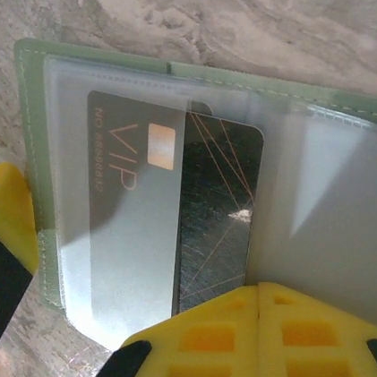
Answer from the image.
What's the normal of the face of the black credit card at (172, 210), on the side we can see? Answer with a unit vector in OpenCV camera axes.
x=-0.60, y=0.26, z=-0.76

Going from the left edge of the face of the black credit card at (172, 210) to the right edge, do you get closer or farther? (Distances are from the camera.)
closer

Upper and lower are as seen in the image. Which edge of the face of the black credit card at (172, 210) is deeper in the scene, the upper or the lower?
the lower edge

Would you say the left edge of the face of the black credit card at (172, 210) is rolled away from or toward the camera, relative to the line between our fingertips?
away from the camera

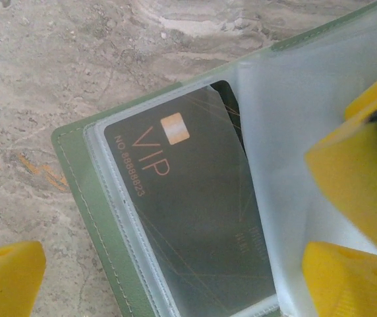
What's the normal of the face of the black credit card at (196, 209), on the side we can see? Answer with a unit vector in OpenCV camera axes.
x=0.09, y=-0.08, z=-0.99

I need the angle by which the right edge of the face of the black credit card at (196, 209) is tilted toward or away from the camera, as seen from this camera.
7 deg away from the camera

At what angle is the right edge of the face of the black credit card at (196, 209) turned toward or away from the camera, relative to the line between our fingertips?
2 deg away from the camera

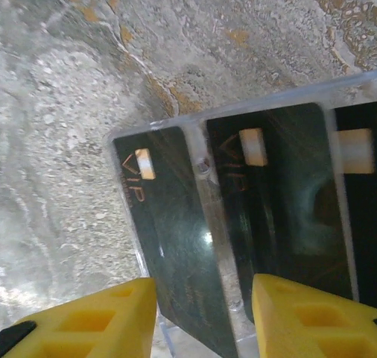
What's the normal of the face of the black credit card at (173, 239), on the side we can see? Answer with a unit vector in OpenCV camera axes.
x=-0.73, y=0.29, z=-0.62

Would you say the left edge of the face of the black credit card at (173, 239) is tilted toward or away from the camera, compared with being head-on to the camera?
away from the camera

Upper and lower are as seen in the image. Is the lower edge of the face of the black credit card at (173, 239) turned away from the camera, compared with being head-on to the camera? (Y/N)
Y

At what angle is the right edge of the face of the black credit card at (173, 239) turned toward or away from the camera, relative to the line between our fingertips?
45 deg toward the camera

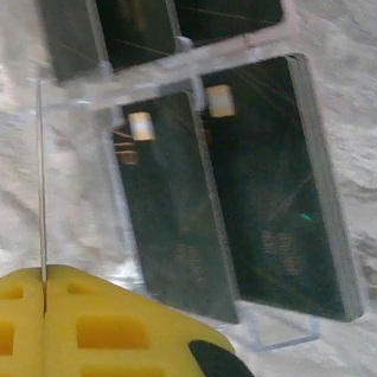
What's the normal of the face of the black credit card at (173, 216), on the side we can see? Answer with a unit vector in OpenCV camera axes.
x=-0.58, y=0.25, z=-0.78

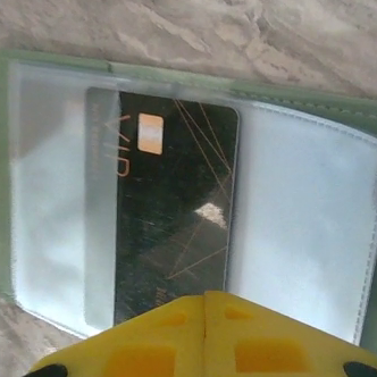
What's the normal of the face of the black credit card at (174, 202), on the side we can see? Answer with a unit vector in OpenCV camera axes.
x=-0.56, y=0.20, z=-0.81

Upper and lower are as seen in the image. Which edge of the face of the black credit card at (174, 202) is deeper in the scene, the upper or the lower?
the lower edge

